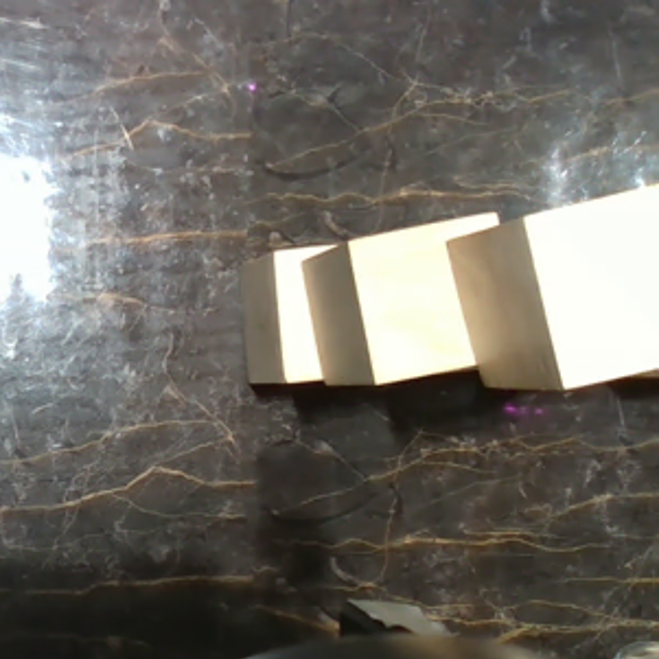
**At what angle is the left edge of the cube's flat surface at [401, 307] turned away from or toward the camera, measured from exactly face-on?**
20 degrees toward

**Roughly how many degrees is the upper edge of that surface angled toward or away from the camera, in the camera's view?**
4 degrees away

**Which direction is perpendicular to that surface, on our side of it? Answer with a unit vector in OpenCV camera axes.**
(0.28, -0.05, -0.96)

